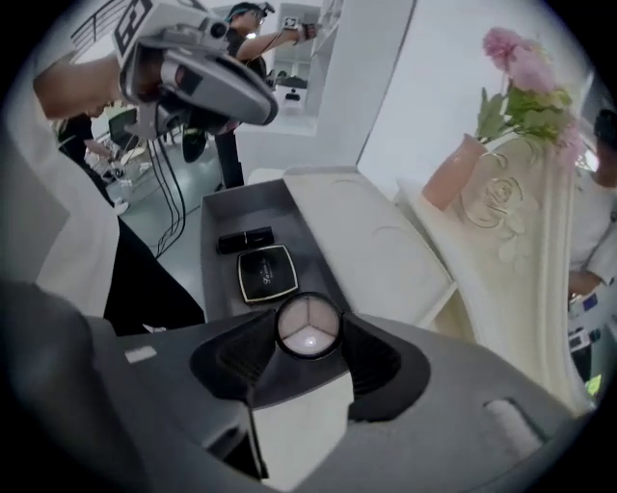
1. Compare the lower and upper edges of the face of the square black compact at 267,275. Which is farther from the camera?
the upper edge
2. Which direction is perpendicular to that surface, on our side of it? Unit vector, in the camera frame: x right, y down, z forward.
[0.13, -0.52, -0.85]
